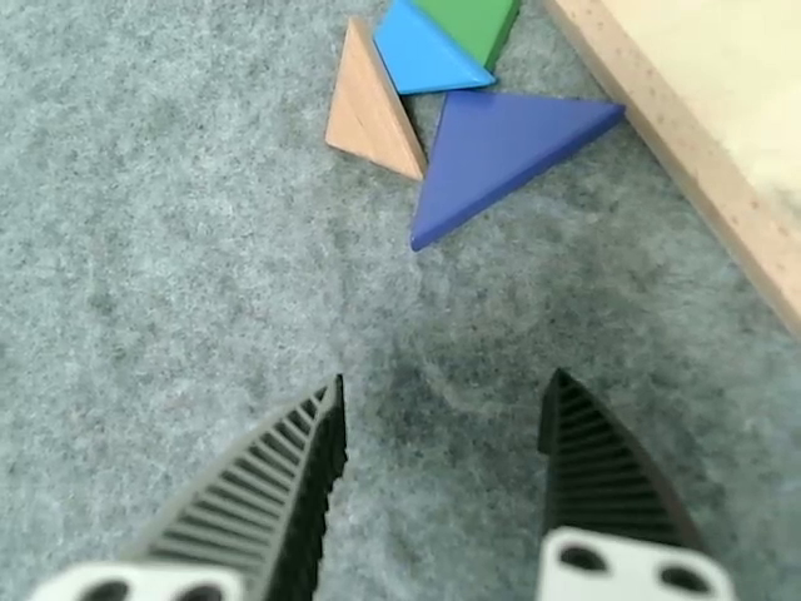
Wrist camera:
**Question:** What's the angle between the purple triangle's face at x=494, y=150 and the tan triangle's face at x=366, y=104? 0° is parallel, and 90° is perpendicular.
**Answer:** 9 deg.

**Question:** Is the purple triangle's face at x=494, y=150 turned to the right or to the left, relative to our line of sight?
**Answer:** To the left.

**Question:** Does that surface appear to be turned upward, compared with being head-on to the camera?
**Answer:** Yes.

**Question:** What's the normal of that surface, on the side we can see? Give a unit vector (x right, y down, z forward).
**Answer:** x=-0.27, y=-0.28, z=-0.92

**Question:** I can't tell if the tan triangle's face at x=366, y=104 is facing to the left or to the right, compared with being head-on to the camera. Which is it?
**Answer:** To the left.

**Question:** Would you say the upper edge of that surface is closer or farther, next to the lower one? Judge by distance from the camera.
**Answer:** Farther.

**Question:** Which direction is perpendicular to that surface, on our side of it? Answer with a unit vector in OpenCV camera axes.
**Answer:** x=-0.32, y=-0.14, z=-0.94

